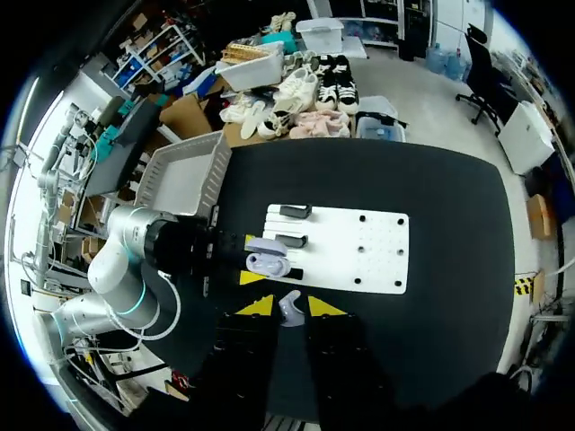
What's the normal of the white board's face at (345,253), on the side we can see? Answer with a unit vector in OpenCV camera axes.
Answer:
x=-0.27, y=-0.32, z=-0.91
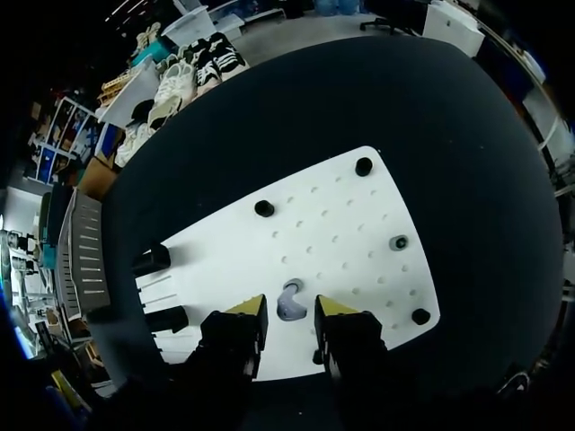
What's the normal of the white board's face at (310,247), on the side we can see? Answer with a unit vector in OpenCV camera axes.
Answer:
x=-0.24, y=-0.18, z=-0.95
